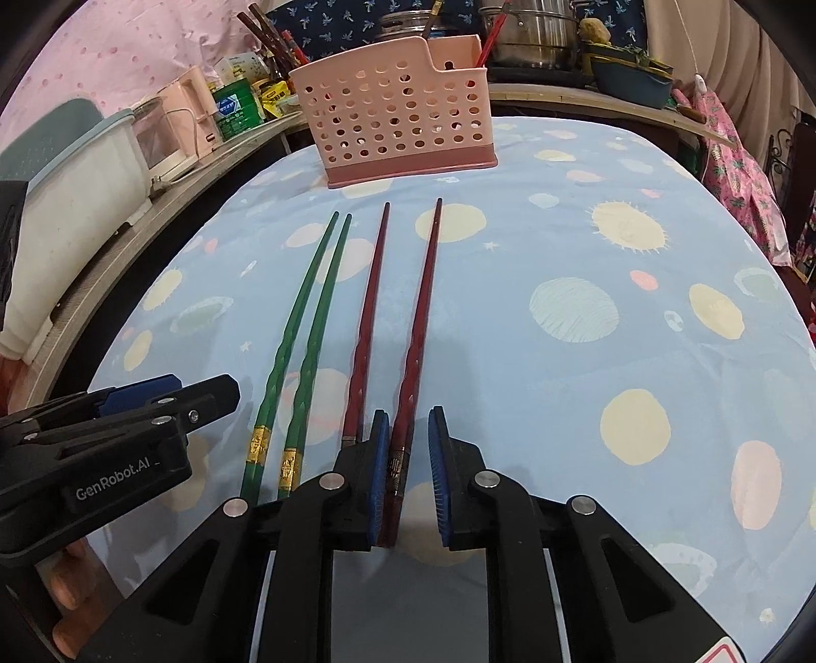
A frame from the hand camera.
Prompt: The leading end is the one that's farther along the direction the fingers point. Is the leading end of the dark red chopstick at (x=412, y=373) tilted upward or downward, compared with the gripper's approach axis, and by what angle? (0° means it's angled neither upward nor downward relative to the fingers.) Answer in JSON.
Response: {"direction": "up", "degrees": 39}

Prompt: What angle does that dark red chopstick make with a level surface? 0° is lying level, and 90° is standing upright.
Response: 0 degrees

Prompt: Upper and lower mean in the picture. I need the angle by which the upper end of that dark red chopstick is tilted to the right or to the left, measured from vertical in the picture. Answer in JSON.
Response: {"direction": "right", "degrees": 9}

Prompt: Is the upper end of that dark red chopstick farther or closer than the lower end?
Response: Farther

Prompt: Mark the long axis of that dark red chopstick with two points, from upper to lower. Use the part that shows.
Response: (x=439, y=198) and (x=384, y=546)

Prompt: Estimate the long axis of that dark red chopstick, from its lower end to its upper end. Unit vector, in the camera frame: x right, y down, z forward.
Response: (0.14, -0.77, 0.62)

